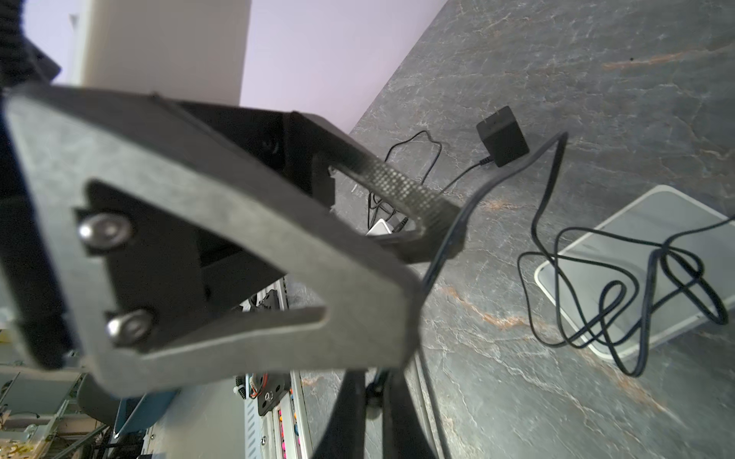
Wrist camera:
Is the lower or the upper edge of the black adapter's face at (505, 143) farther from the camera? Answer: lower
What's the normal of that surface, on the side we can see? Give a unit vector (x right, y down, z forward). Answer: (-0.01, 0.82, -0.57)
